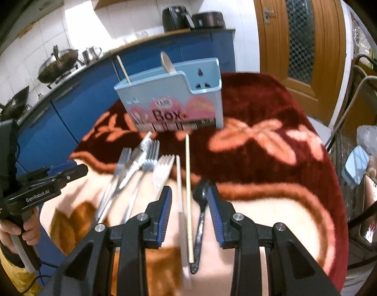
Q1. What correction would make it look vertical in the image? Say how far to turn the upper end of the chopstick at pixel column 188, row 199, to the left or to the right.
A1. Turn it right by 2°.

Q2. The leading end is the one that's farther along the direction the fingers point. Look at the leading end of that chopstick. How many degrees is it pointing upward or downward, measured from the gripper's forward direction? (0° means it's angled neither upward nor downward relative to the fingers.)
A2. Up by 33°.

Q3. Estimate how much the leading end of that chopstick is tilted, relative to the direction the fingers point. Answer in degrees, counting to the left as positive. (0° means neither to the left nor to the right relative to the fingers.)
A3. 2

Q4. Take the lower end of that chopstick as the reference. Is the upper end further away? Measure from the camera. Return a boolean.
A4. True

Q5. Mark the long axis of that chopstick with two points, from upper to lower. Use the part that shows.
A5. column 187, row 133 and column 190, row 263

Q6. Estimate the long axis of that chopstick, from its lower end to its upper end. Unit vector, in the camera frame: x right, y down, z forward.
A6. (-0.02, -0.72, 0.70)

